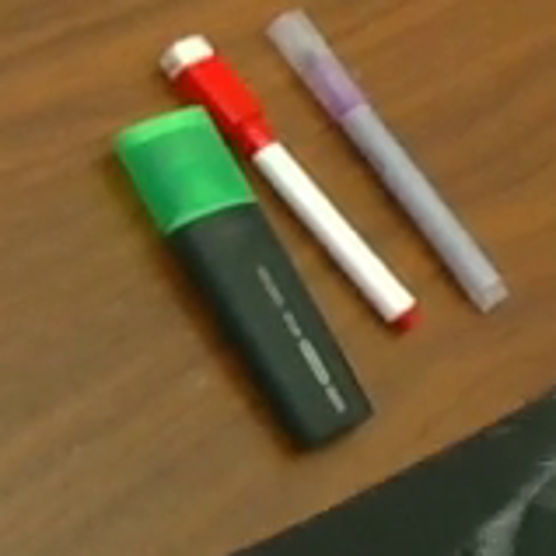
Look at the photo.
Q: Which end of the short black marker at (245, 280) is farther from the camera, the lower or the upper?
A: upper
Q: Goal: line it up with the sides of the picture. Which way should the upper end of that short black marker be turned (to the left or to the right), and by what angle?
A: turn it right by 30 degrees
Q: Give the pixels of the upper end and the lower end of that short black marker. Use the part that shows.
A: (152, 119) and (337, 435)
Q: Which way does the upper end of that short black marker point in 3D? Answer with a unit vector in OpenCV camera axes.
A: (-0.47, -0.86, 0.20)
